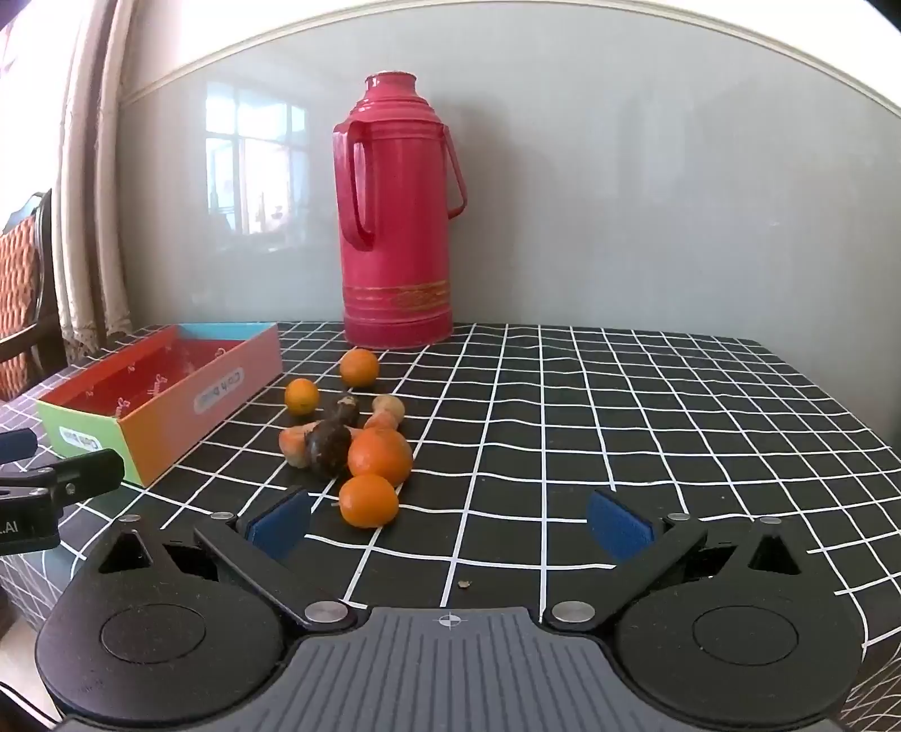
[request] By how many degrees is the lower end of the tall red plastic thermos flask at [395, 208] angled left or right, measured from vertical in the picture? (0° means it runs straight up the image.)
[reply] 0°
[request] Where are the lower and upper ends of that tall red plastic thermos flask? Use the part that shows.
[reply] [397, 348] and [397, 71]
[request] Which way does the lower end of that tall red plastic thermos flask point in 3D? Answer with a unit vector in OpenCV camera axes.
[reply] (-0.02, 0.93, 0.37)
